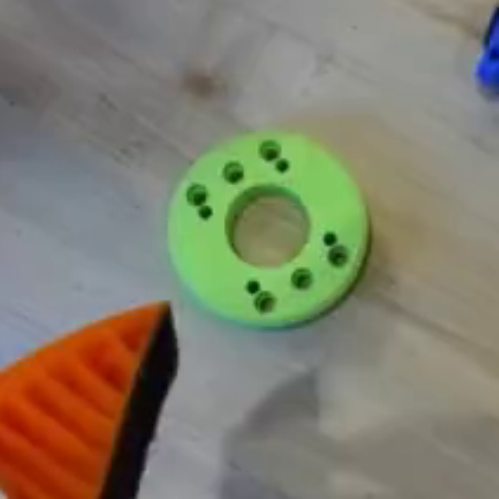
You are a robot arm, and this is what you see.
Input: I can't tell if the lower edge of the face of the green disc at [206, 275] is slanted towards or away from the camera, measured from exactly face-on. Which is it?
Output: Towards
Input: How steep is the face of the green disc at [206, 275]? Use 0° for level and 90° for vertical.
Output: 0°
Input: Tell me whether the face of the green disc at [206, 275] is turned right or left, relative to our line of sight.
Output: Left
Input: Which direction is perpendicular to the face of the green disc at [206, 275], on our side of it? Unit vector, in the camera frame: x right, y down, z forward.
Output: (-0.11, -0.18, -0.98)
